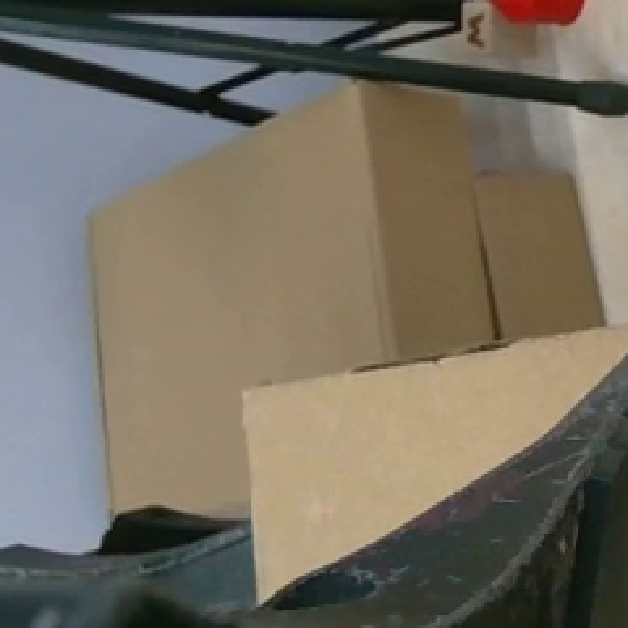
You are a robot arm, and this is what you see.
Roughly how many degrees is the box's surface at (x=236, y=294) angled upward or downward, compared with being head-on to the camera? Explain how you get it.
Normal (right, down, forward): [-0.82, 0.02, -0.57]
Result: 1° down.
